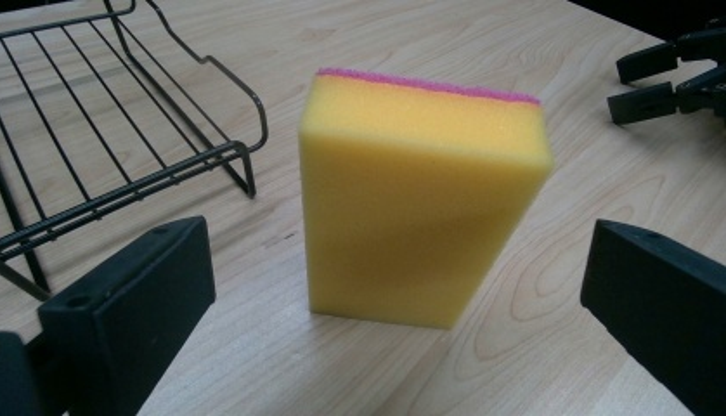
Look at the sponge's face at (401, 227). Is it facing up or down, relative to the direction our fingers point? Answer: down
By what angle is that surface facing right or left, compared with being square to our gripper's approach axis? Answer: 7° left
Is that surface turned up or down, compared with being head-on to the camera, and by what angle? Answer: 51° down
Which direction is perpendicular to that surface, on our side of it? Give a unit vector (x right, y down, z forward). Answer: x=-0.09, y=0.75, z=-0.66
